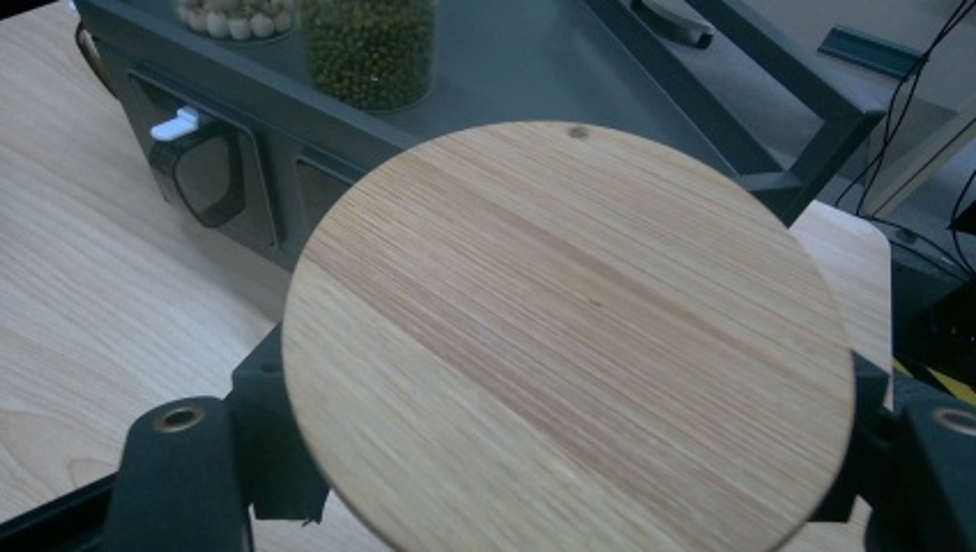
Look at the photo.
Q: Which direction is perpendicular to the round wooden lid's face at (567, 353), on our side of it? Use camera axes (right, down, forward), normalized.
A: [0.01, -0.57, -0.82]
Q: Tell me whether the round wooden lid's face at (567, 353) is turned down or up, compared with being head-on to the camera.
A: up
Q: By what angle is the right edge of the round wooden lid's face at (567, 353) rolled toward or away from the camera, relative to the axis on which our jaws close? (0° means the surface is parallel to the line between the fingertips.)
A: 0 degrees
